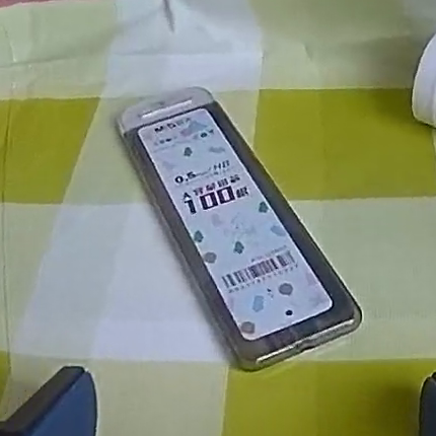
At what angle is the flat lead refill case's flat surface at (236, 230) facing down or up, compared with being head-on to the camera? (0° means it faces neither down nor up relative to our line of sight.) up by 44°
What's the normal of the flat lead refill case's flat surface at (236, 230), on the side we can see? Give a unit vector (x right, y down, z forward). [-0.13, -0.70, -0.71]
